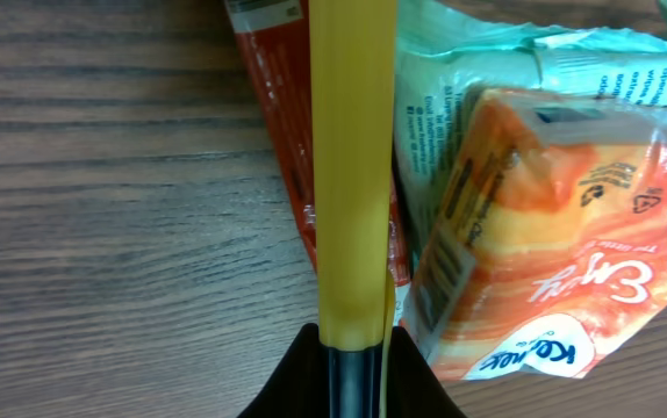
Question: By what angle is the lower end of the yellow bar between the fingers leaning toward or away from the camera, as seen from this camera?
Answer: Away by 21 degrees.

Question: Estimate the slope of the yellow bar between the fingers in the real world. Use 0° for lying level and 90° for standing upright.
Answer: 11 degrees.

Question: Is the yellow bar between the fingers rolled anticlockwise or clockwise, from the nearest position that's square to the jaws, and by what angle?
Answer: Anticlockwise by 1 degree.

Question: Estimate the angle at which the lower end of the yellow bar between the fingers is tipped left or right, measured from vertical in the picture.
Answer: Right by 1 degree.

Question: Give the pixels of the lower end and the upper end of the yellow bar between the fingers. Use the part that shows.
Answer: x=354, y=350 and x=349, y=0

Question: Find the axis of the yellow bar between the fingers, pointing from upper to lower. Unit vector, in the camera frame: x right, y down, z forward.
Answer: (0.03, 0.93, 0.37)

